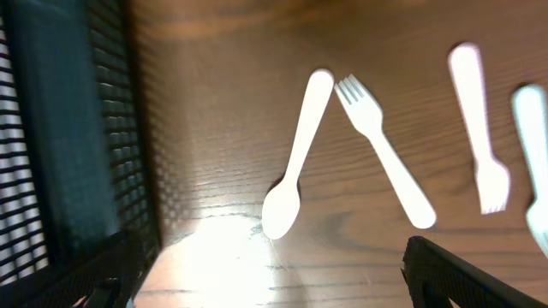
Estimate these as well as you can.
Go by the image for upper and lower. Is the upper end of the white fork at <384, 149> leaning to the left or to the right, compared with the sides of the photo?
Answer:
left
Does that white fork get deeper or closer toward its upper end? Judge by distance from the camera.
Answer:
closer
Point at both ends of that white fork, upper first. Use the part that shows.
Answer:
<344, 78> and <428, 227>
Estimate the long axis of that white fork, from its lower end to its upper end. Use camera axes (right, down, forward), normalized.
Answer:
(-0.52, -0.85, -0.09)
